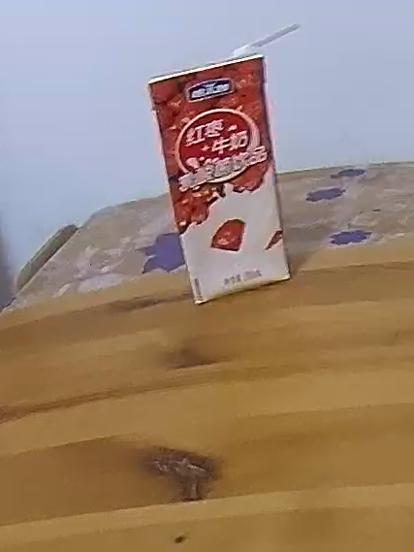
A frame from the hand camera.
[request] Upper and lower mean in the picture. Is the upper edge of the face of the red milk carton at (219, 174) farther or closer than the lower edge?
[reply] closer
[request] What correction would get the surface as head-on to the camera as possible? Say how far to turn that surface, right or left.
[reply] turn it left by 6°
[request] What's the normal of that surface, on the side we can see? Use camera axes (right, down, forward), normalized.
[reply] (0.09, 0.36, -0.93)
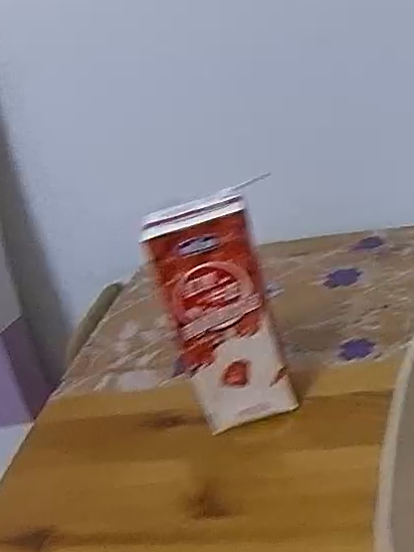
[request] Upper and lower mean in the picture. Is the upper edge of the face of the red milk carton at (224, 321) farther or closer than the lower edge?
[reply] closer
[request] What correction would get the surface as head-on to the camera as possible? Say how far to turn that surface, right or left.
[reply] turn it left by 2°
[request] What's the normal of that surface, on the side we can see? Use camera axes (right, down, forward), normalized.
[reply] (0.00, 0.43, -0.90)
